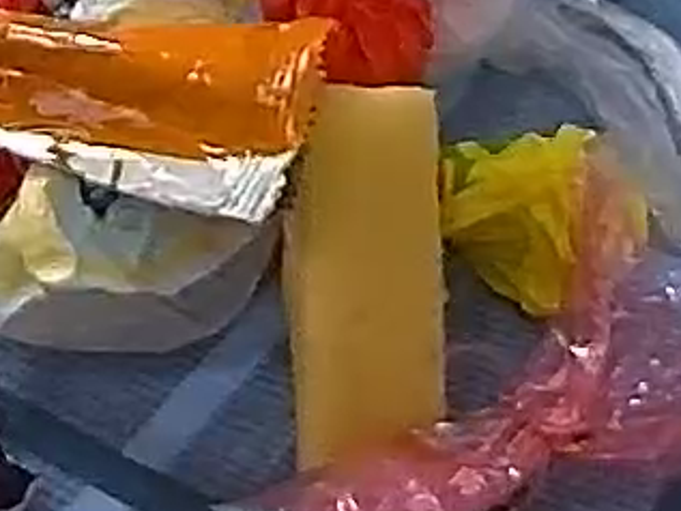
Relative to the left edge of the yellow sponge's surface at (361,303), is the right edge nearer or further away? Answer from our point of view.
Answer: further away
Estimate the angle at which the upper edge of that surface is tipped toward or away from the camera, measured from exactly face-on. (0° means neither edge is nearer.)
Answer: away by 2 deg
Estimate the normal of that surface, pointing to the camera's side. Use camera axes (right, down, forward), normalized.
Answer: x=0.15, y=-0.06, z=-0.99
